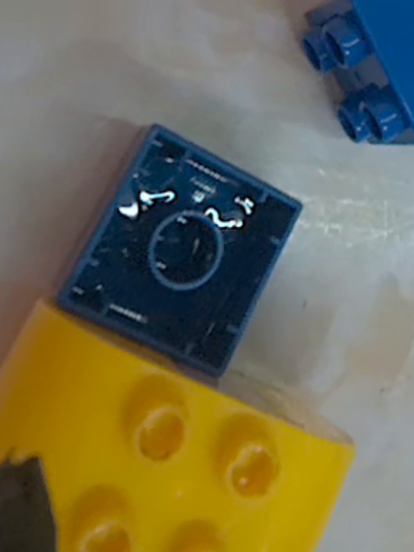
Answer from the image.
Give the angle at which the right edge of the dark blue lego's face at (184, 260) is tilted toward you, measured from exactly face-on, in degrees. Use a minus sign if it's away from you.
-5
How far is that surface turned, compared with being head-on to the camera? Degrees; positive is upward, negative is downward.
-1
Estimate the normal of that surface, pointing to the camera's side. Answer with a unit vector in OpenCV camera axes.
(0.10, 0.03, -0.99)
